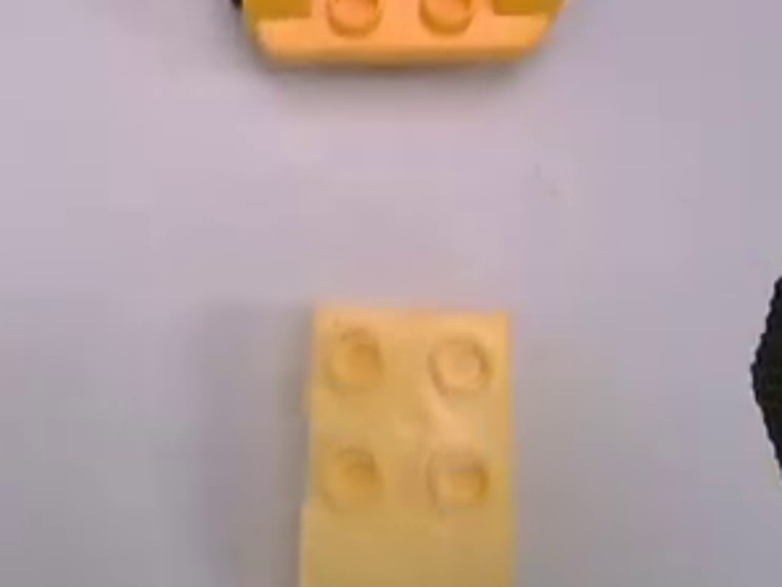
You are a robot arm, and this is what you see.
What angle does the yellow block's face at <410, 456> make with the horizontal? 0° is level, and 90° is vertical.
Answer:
2 degrees
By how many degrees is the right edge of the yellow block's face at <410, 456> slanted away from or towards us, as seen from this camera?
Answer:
away by 4 degrees
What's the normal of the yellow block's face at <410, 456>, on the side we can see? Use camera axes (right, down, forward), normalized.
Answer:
(0.05, -0.03, -1.00)
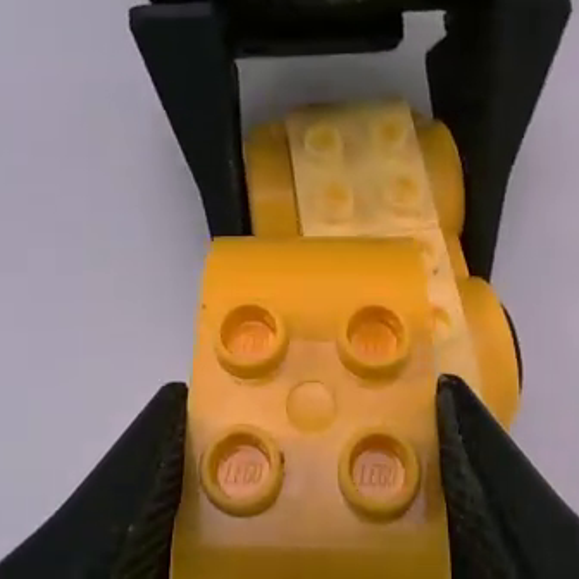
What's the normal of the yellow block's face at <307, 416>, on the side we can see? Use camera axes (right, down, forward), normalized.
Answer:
(-0.01, -0.42, -0.91)
